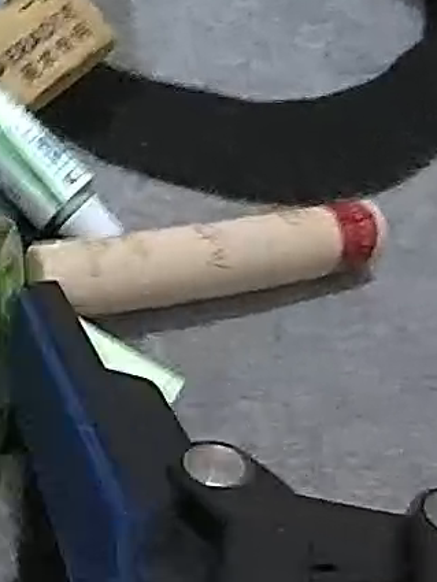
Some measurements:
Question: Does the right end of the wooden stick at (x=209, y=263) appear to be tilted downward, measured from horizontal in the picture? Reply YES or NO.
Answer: NO

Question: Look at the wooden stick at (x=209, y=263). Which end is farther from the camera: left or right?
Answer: Right

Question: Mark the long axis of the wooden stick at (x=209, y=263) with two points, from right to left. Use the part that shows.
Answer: (x=385, y=230) and (x=30, y=289)

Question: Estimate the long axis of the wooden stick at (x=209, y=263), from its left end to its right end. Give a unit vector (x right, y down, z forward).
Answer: (0.87, -0.13, 0.48)

